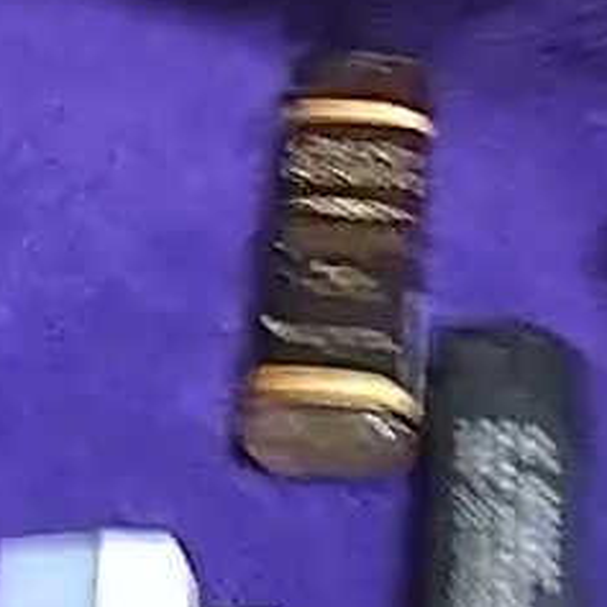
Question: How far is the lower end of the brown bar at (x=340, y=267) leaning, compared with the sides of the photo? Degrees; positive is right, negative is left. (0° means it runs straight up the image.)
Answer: -5

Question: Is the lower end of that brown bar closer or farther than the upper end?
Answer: closer

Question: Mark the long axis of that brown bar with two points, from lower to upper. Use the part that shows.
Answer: (x=319, y=485) and (x=360, y=50)

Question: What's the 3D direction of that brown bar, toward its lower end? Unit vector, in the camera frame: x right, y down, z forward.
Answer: [-0.08, 0.75, -0.66]

